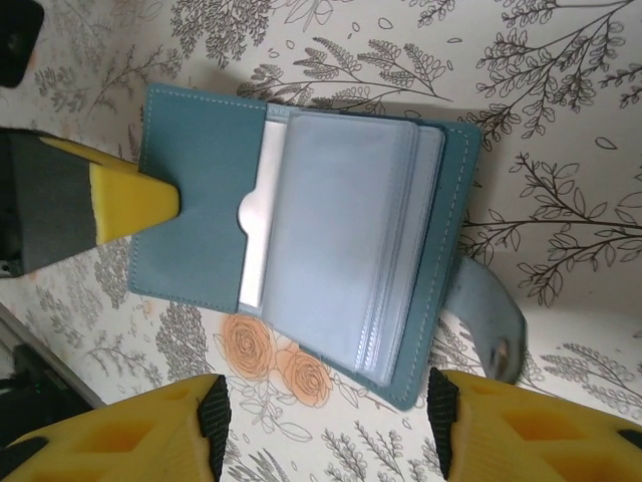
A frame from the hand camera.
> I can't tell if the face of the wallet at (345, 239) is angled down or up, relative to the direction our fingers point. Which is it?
Up.
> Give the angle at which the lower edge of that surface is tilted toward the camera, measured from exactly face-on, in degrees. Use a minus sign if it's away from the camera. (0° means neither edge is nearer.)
-4
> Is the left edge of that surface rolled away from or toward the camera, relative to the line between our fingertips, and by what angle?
39 degrees away.
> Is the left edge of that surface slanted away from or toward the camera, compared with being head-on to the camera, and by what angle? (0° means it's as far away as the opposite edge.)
36 degrees away.
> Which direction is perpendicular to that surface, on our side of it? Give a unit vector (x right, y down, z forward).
[-0.64, 0.06, -0.77]
